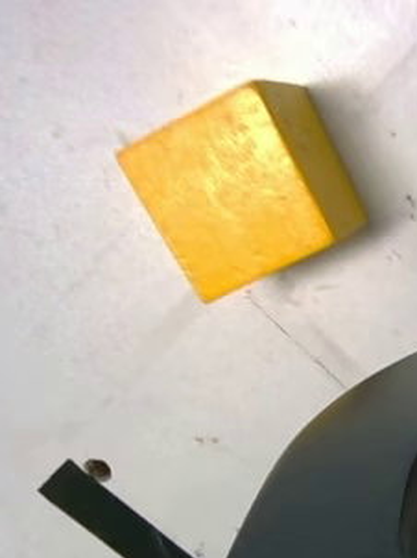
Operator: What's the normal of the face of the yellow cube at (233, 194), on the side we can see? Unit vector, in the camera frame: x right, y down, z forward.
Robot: x=-0.42, y=0.23, z=-0.88
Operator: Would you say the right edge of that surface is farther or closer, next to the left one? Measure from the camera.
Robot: closer
